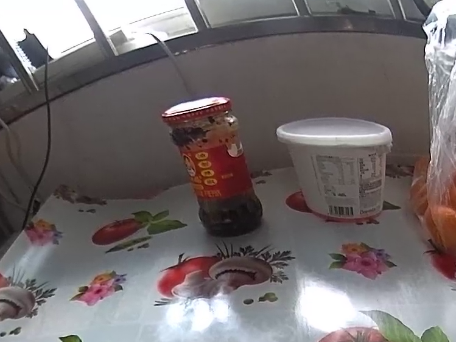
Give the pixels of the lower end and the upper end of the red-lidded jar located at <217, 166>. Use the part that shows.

<239, 234> and <191, 100>

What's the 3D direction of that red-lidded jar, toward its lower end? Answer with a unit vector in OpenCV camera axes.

x=0.26, y=0.92, z=0.29

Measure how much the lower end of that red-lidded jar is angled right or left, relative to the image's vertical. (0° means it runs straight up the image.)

right by 20°

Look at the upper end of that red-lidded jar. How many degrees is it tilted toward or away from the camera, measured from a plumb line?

0°

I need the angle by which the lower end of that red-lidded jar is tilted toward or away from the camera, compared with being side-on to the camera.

away from the camera by 17°

